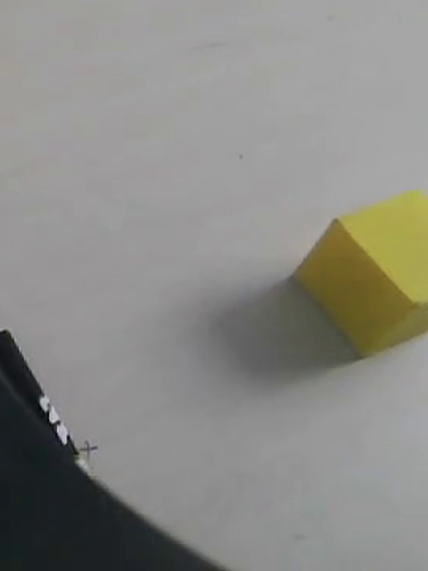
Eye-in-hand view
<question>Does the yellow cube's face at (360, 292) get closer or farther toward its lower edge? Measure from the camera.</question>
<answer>Farther</answer>
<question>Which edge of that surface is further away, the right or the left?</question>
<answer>The left edge</answer>
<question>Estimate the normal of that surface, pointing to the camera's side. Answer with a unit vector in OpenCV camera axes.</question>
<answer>[-0.79, 0.31, -0.53]</answer>
